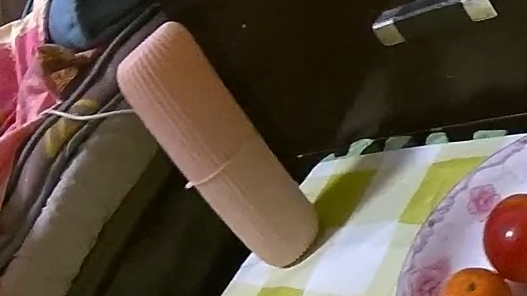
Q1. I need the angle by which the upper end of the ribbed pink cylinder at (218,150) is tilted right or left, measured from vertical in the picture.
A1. Left by 37°.

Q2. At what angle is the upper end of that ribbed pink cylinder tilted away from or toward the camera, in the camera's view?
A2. Toward by 16°.

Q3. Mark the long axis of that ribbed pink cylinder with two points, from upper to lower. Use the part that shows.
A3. (143,41) and (302,255)

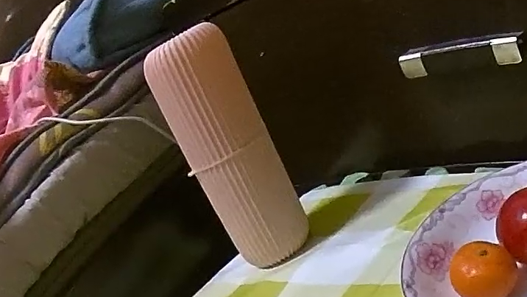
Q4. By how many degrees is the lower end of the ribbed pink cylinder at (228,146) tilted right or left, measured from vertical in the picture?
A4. Right by 25°.

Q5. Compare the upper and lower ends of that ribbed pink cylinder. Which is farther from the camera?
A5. Lower.

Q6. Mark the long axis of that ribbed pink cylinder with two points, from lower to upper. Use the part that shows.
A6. (283,259) and (180,34)

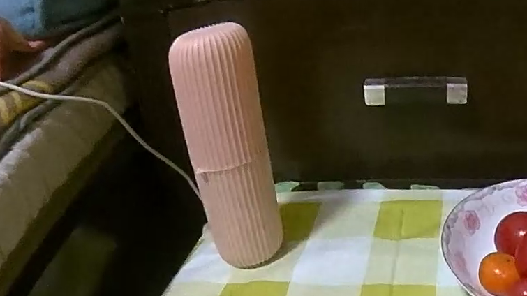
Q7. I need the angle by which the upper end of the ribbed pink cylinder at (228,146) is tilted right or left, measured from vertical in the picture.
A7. Left by 13°.

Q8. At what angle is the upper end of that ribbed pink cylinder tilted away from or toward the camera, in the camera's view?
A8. Toward by 22°.

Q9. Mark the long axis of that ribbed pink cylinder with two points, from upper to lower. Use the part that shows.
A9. (204,27) and (259,265)

